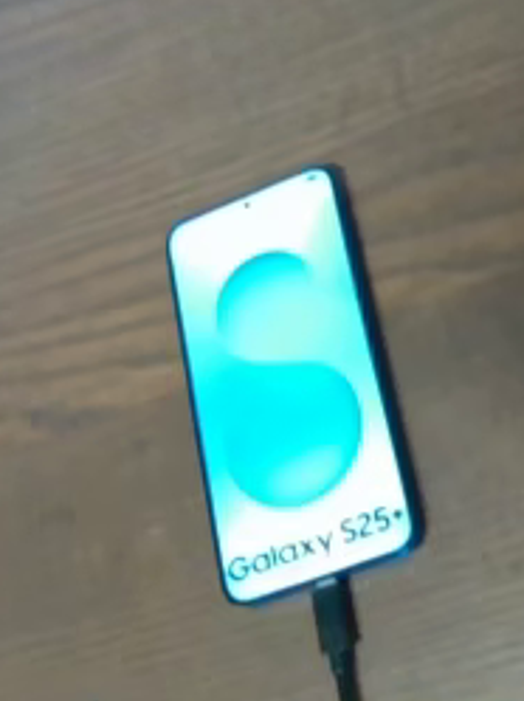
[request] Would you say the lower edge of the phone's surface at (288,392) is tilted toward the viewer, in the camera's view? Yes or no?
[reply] Yes
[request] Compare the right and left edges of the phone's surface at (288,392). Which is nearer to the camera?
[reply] Right
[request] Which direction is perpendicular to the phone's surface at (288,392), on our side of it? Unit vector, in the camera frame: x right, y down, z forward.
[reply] [-0.49, -0.34, -0.81]
